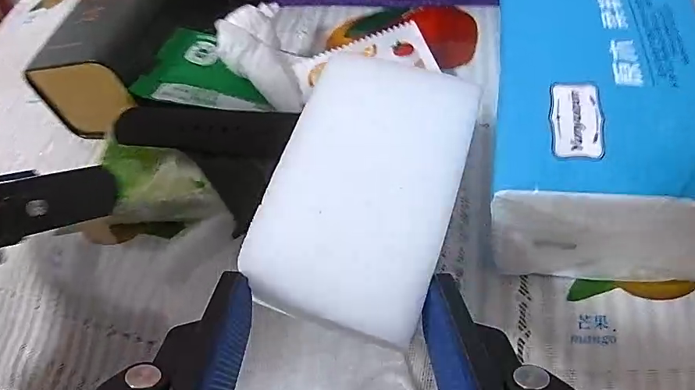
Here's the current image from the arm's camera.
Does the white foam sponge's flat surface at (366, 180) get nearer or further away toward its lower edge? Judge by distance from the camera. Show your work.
Normal (right, down, forward): [-0.14, -0.47, -0.87]
Result: Nearer.

